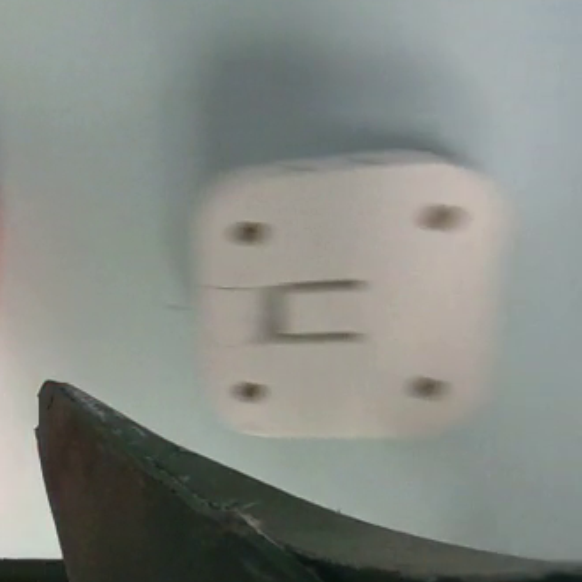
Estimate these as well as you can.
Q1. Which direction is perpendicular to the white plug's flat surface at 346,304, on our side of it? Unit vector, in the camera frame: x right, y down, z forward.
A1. [0.17, 0.28, -0.94]

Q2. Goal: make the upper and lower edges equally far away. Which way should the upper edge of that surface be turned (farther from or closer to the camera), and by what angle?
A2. turn it farther from the camera by 18°

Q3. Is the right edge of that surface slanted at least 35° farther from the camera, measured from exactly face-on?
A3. no

